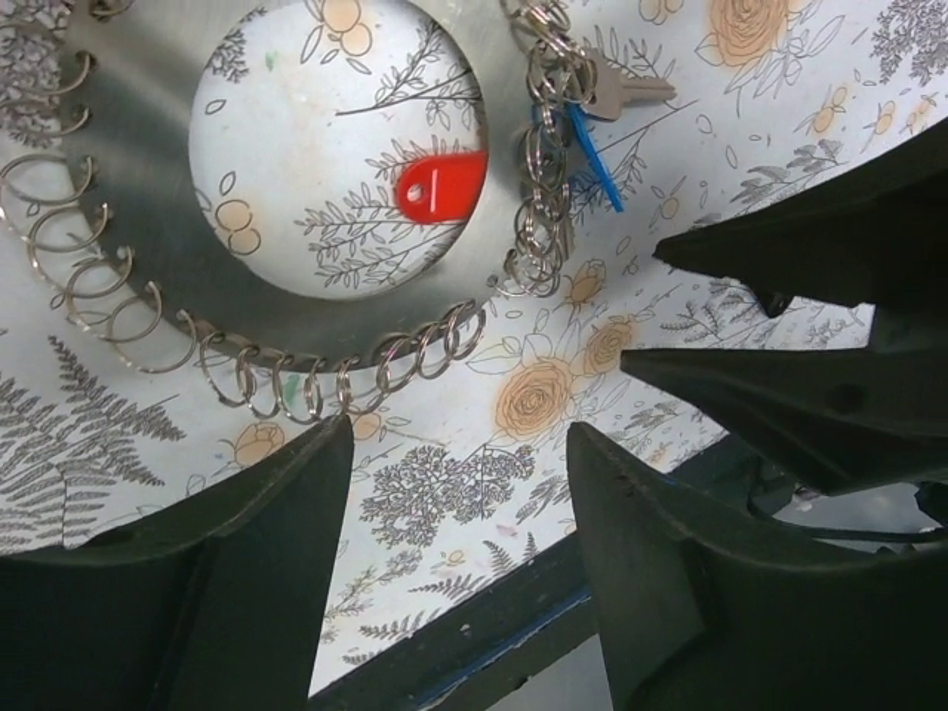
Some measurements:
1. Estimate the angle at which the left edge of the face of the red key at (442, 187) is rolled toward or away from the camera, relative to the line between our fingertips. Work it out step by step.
Normal (right, down, forward): (0.46, 0.49, -0.74)
Line between the fingertips: (1.00, 0.00, 0.02)
Result: toward the camera by 27°
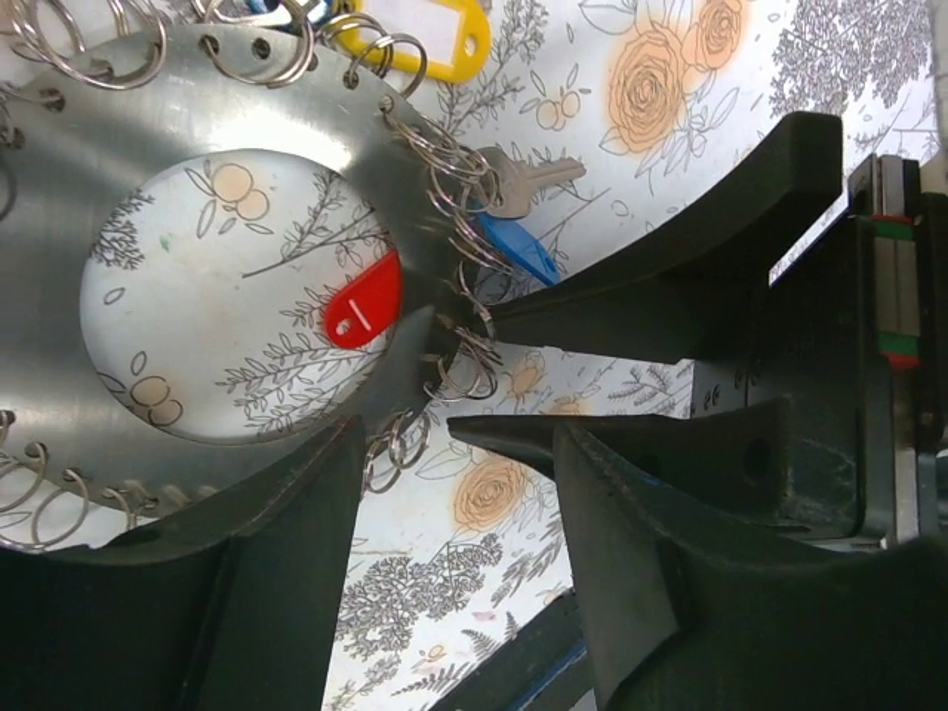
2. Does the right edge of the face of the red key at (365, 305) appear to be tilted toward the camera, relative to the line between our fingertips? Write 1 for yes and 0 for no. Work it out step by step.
Normal (right, down, forward): (0.54, 0.38, -0.75)
Line between the fingertips: (1.00, 0.00, 0.02)
Result: 0
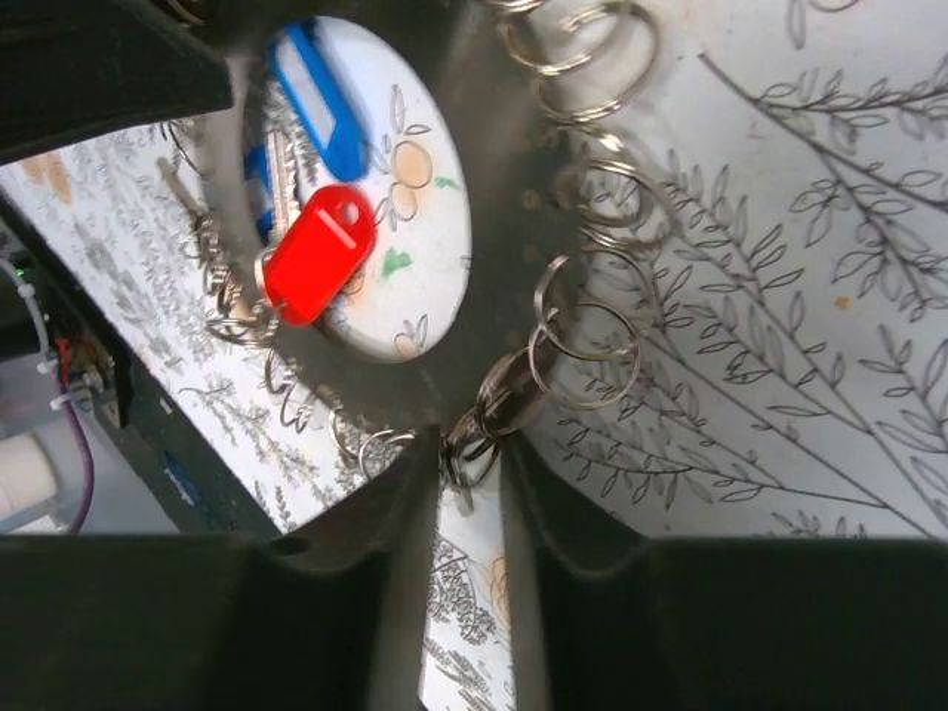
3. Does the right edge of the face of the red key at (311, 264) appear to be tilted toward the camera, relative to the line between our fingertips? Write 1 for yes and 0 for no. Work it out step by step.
Normal (right, down, forward): (-0.49, 0.39, -0.78)
Line between the fingertips: (1.00, 0.00, -0.01)
Result: 1
